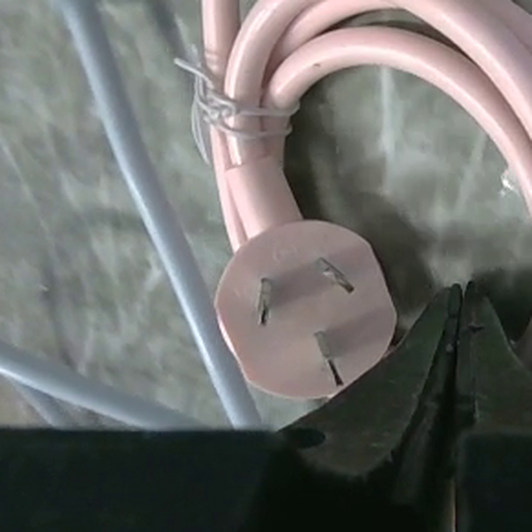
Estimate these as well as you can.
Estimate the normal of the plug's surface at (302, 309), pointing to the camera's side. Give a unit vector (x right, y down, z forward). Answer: (0.01, 0.05, -1.00)
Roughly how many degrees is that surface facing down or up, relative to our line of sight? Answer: 6 degrees down.
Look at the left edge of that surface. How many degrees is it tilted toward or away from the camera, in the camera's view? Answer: 4 degrees toward.
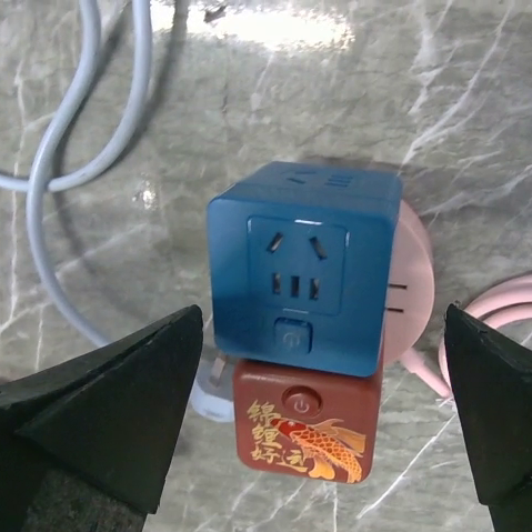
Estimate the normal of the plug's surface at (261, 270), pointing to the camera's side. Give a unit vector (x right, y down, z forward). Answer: (-0.30, 0.39, -0.87)
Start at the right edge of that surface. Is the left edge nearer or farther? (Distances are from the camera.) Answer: Farther.
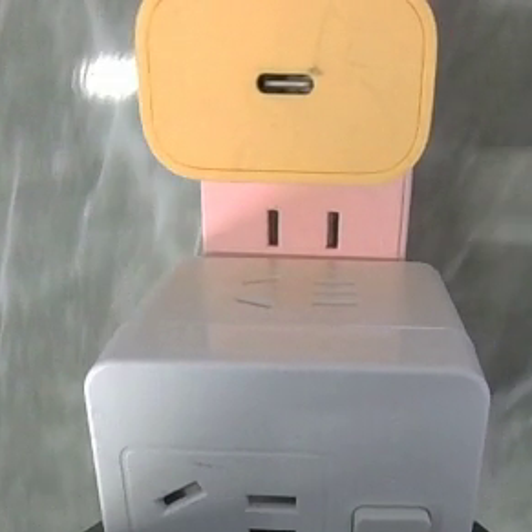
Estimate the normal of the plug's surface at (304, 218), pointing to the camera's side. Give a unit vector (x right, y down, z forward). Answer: (-0.33, 0.36, -0.87)
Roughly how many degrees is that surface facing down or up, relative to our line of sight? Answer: 18 degrees down.
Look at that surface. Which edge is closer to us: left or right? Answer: Right.
